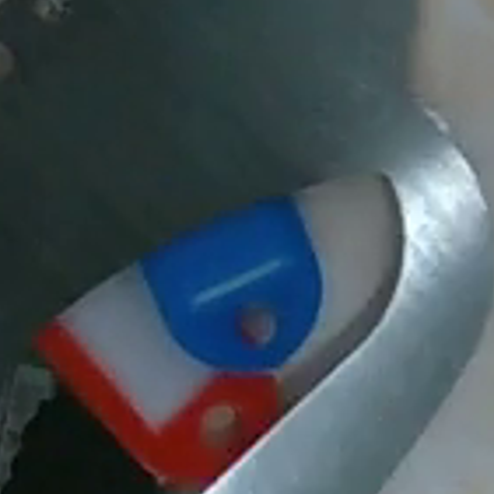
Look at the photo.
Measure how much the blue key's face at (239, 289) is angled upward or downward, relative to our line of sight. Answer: down by 7°
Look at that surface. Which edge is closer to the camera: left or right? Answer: left
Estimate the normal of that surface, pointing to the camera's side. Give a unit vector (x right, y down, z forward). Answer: (0.30, 0.08, -0.95)
